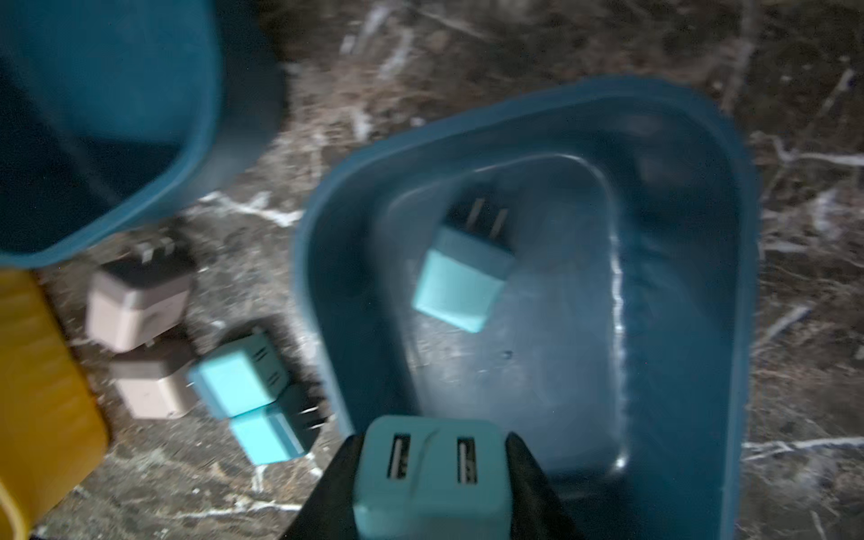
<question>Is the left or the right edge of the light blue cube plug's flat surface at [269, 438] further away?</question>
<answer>the left edge</answer>
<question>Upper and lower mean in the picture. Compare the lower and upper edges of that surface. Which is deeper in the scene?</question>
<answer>the lower edge</answer>
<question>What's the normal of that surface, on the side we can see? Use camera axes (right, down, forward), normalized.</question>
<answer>x=-0.10, y=0.32, z=-0.94</answer>
